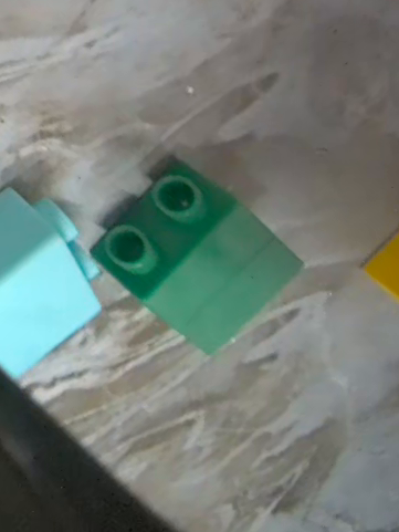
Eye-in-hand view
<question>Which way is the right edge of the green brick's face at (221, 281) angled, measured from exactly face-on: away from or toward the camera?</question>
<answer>away</answer>
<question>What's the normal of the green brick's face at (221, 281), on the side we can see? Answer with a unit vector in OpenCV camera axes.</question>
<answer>[0.68, 0.60, -0.42]</answer>
